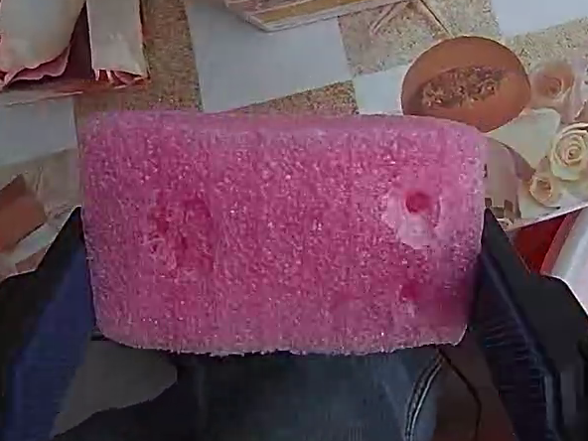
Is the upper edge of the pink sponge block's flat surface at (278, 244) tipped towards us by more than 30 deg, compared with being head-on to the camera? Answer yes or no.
No

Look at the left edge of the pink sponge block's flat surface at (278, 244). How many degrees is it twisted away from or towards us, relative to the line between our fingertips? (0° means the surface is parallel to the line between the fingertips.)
Away by 1 deg

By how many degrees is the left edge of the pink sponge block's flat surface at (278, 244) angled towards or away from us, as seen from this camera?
Away by 1 deg

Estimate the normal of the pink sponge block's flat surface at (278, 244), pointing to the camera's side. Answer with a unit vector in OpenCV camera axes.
x=0.01, y=0.25, z=-0.97

